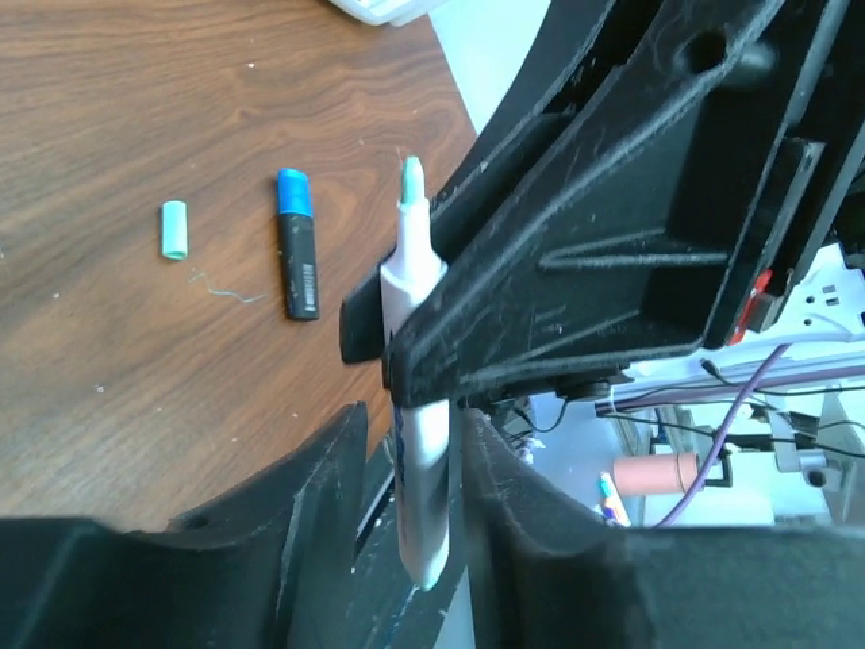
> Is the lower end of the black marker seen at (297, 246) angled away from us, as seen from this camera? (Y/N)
N
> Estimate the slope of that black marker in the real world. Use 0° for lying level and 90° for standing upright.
3 degrees
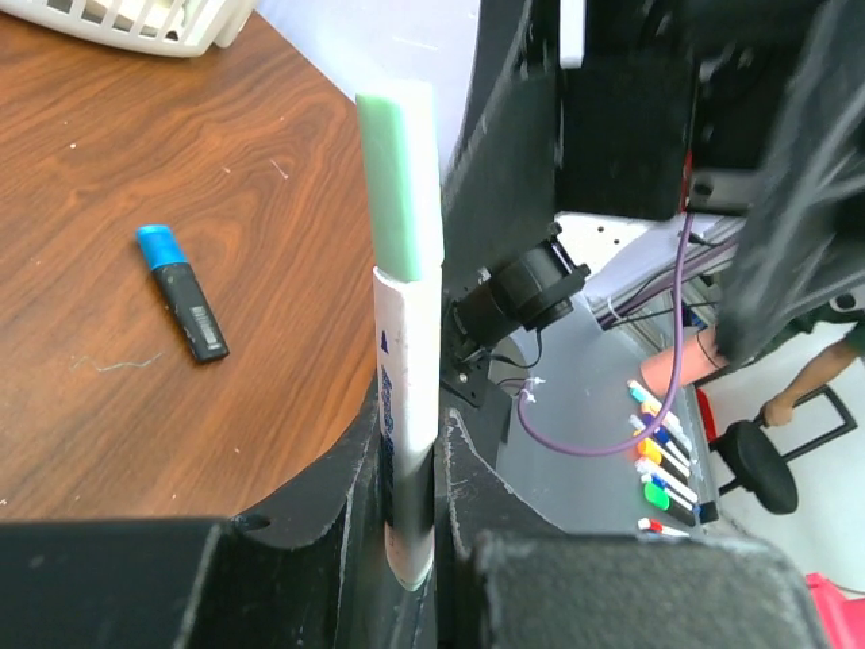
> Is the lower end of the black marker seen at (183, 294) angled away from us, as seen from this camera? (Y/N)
N
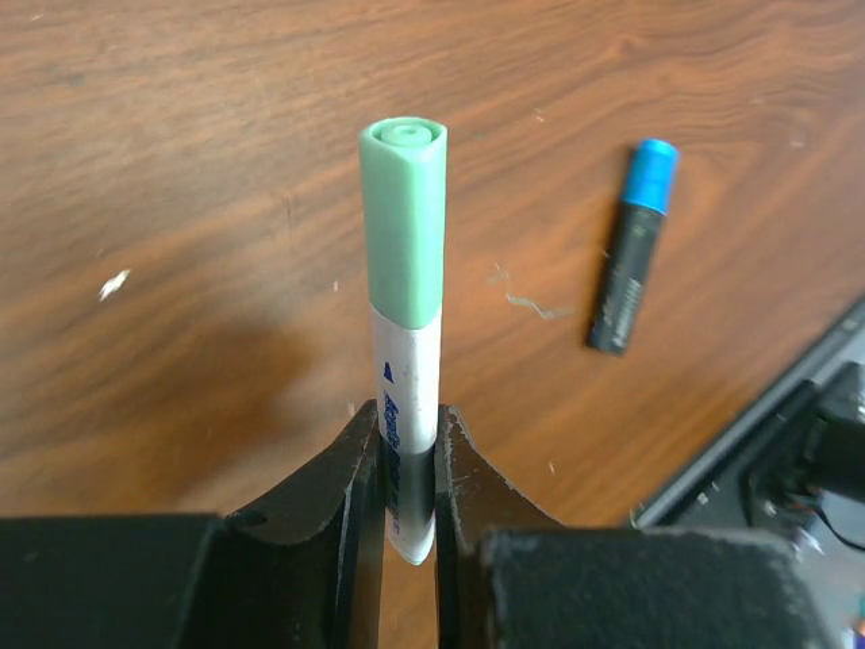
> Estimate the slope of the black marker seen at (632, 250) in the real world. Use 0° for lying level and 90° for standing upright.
3 degrees
